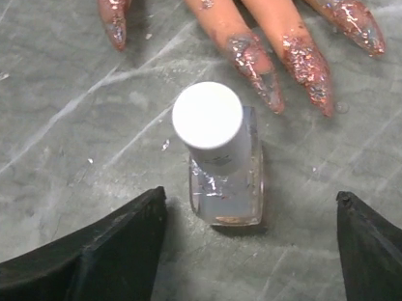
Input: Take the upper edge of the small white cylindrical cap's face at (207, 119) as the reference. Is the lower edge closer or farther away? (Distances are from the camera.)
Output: Closer.
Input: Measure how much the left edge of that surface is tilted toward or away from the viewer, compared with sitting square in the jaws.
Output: 2° toward the viewer.
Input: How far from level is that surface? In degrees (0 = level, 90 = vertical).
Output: 6°.
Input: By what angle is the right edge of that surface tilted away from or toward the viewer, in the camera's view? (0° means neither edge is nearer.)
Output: 6° toward the viewer.
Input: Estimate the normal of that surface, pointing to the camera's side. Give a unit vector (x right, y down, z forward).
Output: x=-0.12, y=-0.21, z=-0.97
